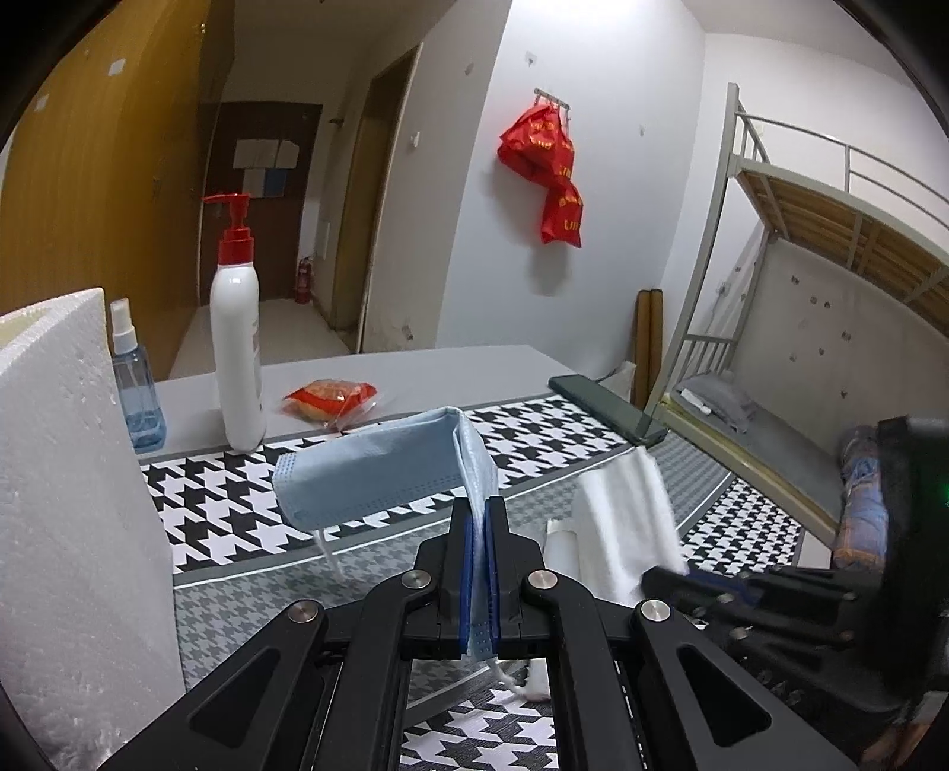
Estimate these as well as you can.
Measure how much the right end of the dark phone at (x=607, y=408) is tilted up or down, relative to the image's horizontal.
33° down
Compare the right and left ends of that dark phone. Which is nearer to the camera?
The right end
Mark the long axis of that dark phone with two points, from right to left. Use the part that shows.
(x=661, y=444) and (x=552, y=373)
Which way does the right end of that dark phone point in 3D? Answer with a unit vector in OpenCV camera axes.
(0.57, 0.45, -0.68)
